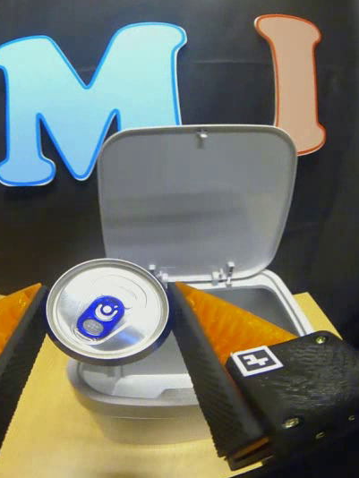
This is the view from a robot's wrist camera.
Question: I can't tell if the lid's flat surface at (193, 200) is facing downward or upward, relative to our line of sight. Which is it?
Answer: down

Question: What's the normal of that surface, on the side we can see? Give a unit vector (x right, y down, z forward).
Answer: (0.04, 0.60, -0.80)

